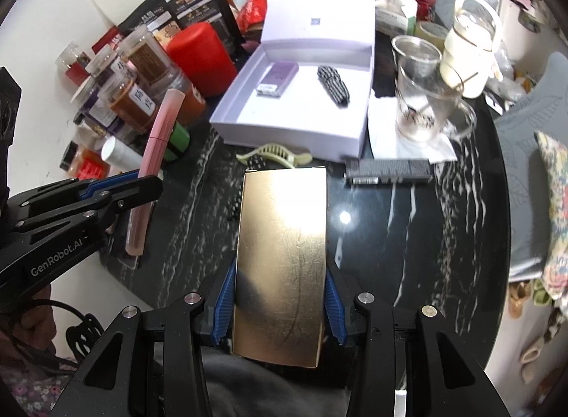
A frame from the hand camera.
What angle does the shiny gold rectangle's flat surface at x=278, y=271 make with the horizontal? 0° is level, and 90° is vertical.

2°

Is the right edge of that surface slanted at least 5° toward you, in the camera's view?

yes

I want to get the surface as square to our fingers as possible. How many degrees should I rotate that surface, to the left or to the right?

turn it right by 16°

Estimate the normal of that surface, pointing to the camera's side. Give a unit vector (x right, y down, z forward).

[-0.21, -0.28, -0.93]

